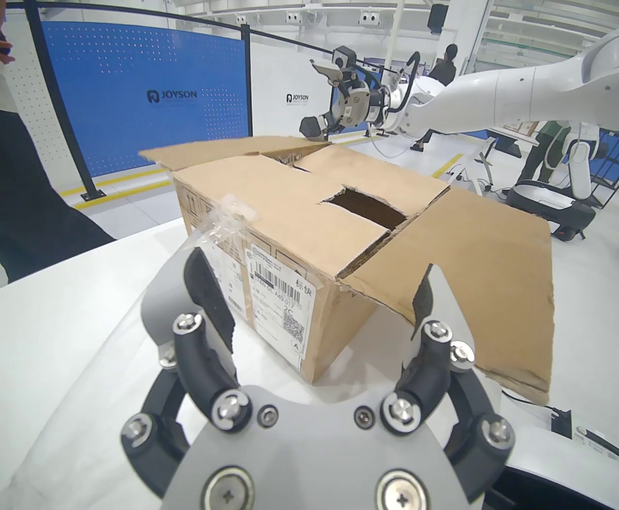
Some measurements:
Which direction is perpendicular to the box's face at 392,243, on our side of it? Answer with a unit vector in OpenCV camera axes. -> [0.09, -0.76, -0.64]
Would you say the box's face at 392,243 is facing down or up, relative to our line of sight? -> up
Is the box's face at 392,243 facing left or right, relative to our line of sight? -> right
